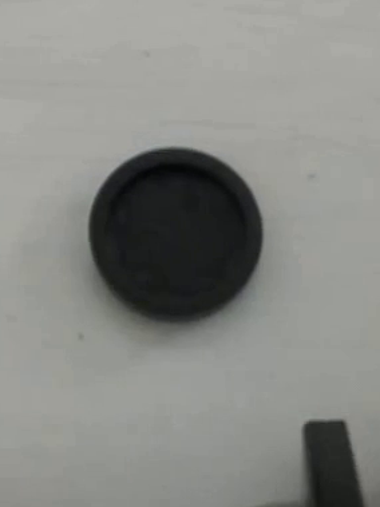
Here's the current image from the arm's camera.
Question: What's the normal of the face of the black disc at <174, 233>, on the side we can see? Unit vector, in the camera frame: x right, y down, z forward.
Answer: [0.04, -0.26, -0.97]

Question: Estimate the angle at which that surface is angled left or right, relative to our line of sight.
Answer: 2° right

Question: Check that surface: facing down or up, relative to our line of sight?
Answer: Up

